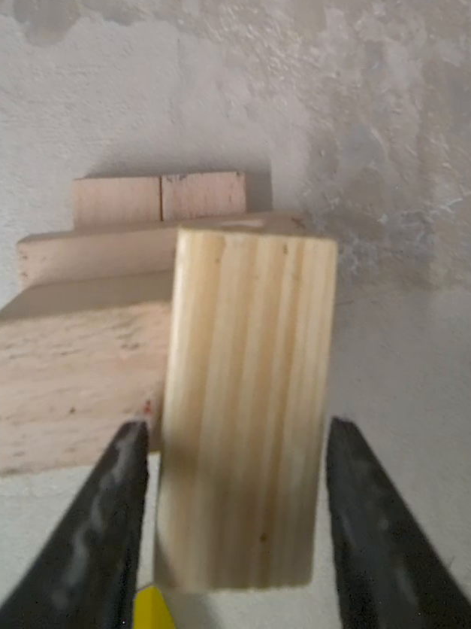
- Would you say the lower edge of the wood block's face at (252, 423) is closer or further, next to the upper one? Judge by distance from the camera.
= further
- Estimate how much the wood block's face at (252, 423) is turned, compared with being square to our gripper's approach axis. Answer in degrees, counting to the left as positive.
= -1
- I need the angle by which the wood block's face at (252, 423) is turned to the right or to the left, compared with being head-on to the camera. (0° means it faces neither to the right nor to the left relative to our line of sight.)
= right by 4 degrees
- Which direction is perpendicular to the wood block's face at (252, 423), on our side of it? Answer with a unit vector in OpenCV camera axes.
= [0.03, 0.25, -0.97]
